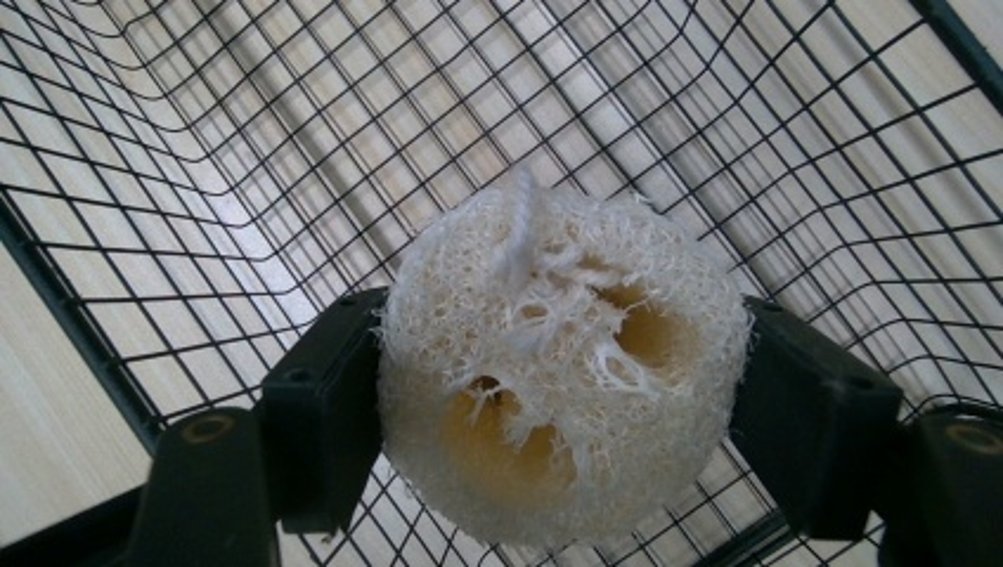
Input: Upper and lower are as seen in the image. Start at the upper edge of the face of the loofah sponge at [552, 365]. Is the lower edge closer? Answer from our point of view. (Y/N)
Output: N
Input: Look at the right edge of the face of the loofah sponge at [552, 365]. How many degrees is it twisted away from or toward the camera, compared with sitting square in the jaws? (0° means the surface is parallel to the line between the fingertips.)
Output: 1 degree away.
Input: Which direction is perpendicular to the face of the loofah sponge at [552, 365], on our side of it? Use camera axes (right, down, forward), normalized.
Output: (0.03, 0.20, -0.98)
